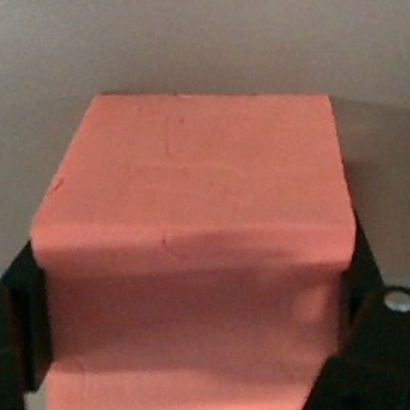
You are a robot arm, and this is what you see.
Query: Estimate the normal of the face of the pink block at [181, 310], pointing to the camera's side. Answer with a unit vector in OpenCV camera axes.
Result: x=-0.06, y=0.55, z=-0.84
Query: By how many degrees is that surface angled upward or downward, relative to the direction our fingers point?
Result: down by 12 deg
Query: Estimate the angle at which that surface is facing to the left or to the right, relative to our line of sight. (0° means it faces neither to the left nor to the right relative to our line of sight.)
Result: left by 6 deg
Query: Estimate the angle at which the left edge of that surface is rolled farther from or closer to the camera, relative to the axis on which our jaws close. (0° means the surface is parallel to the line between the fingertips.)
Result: 0 deg
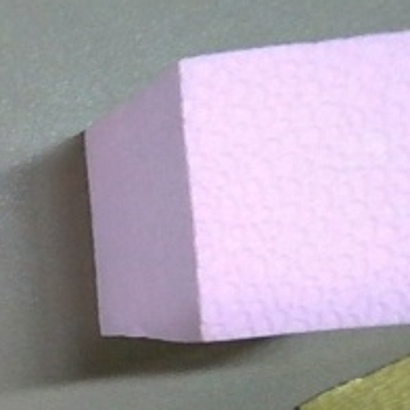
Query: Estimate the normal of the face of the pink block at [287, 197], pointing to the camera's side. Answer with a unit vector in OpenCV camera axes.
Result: x=0.39, y=-0.13, z=-0.91
